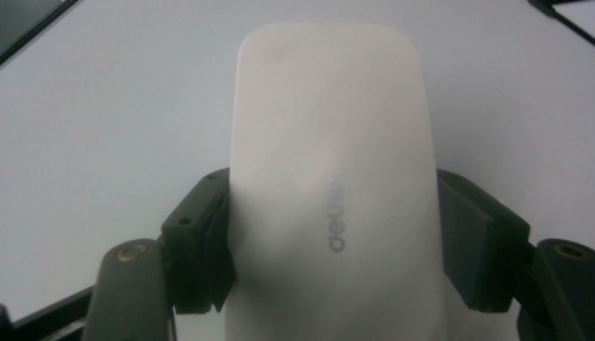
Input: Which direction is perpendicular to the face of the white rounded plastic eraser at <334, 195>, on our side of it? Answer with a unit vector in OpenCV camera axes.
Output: x=0.01, y=-0.25, z=-0.97
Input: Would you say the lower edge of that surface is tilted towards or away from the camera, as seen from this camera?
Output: Towards.
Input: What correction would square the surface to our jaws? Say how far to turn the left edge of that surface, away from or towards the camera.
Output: Turn it away from the camera by 1 degree.
